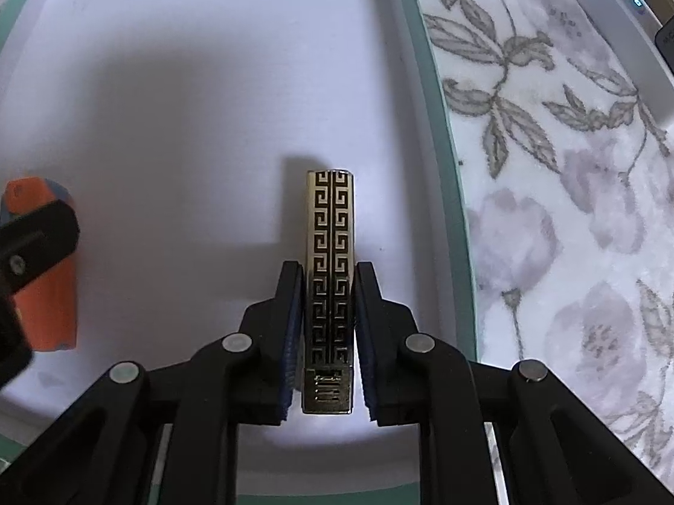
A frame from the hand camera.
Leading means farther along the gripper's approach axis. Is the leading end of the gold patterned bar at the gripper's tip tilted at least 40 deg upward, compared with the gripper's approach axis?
Yes
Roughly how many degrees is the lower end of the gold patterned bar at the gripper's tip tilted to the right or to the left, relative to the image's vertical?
To the left by 1 deg
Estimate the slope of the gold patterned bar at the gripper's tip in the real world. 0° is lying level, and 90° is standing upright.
0 deg
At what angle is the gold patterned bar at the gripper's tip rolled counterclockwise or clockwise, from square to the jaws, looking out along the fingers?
Clockwise by 1 deg
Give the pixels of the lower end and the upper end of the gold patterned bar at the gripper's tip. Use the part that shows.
(327, 414) and (331, 170)
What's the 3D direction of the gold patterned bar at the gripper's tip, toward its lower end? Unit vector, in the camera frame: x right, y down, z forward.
x=-0.01, y=0.99, z=-0.14
